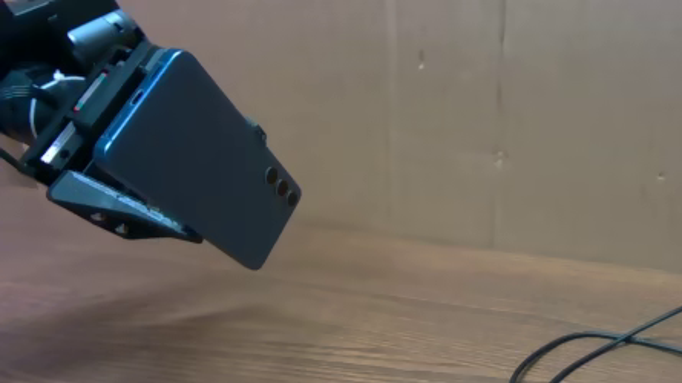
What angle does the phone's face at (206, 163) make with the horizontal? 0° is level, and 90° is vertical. 81 degrees.
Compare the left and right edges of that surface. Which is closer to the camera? Left.
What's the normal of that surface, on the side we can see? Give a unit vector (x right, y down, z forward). [0.84, 0.23, -0.48]
